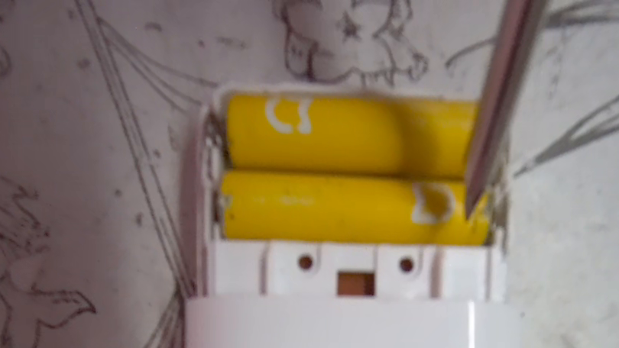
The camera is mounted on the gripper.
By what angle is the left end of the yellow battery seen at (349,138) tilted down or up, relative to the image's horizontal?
4 deg up
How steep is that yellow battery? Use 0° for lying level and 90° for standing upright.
1 deg
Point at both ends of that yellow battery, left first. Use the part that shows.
(225,129) and (471,147)
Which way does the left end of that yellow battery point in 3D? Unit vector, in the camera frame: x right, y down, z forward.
x=-1.00, y=-0.04, z=0.05
